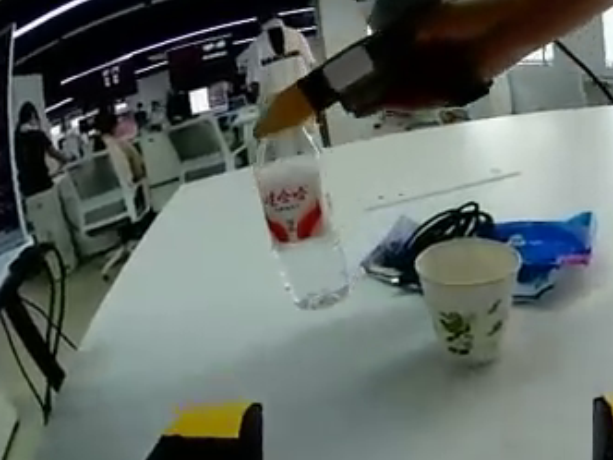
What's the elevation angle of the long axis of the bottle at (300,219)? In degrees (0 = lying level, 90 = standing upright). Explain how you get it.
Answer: Ends: upper (279,132); lower (326,306)
Axis, lower to upper (right, down, forward): x=-0.25, y=-0.92, z=-0.31
Up: x=-0.22, y=-0.90, z=-0.36
Result: 87°
